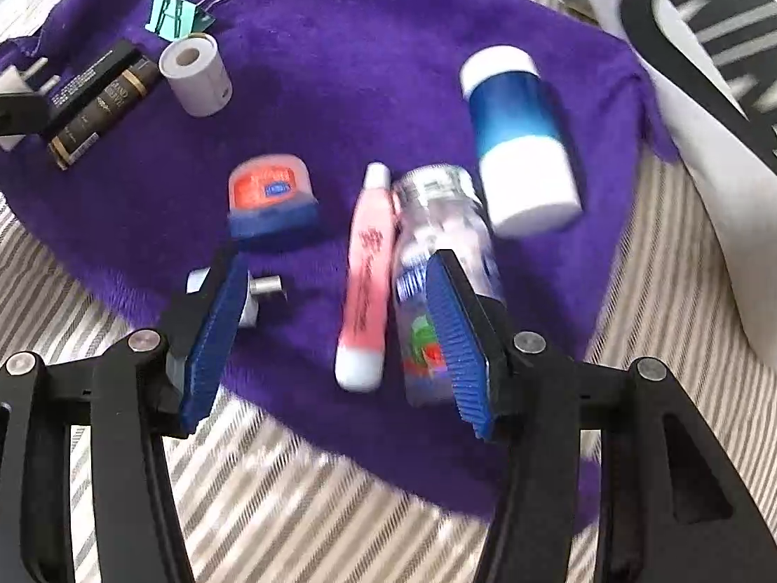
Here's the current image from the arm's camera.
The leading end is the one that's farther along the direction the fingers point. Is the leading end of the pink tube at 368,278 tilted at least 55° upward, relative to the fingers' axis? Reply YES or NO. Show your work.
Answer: Ends: upper 379,163; lower 356,392
Axis, lower to upper (right, down, forward): [0.08, -0.97, 0.22]
Fingers: [-0.11, -0.56, 0.82]
Result: NO
